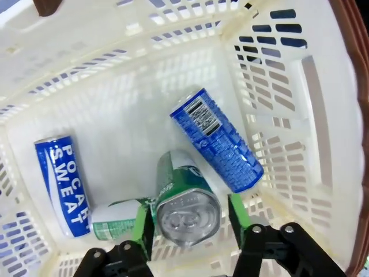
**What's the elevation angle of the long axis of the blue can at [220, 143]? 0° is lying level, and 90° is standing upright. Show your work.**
Ends: upper [187, 99]; lower [252, 187]
Axis, lower to upper (right, down, forward): (-0.62, -0.77, -0.15)
Up: (0.10, 0.16, -0.98)
Result: 2°

